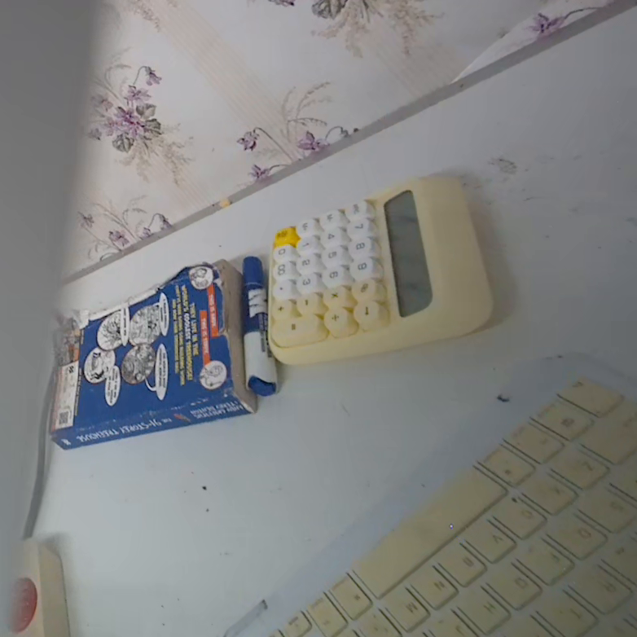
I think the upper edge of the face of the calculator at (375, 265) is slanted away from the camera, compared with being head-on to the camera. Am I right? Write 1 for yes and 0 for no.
1
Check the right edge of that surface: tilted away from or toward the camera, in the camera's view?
Toward the camera
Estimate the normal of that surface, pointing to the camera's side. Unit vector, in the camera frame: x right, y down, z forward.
[-0.49, -0.54, -0.68]
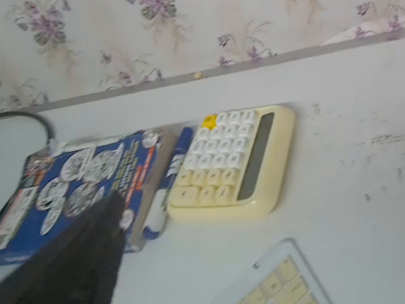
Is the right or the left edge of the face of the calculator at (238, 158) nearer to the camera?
The right edge
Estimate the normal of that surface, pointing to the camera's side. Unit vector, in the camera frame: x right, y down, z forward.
[-0.44, -0.59, -0.68]
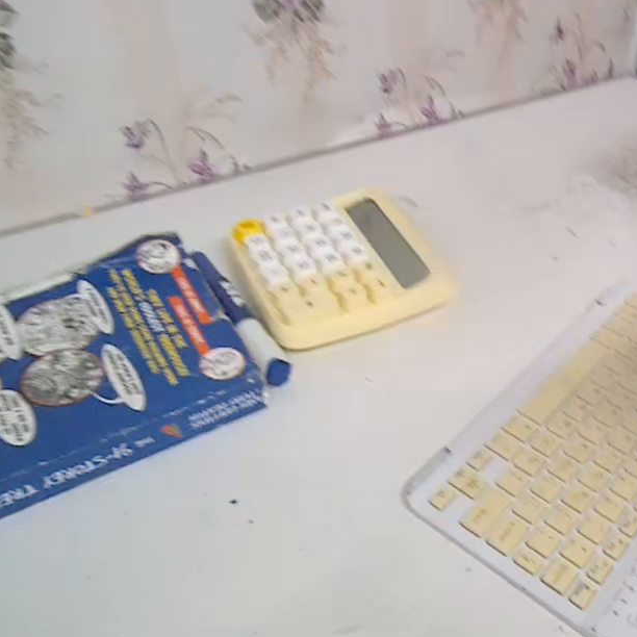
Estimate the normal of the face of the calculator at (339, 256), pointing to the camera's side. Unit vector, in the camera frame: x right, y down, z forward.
[-0.08, -0.78, -0.62]
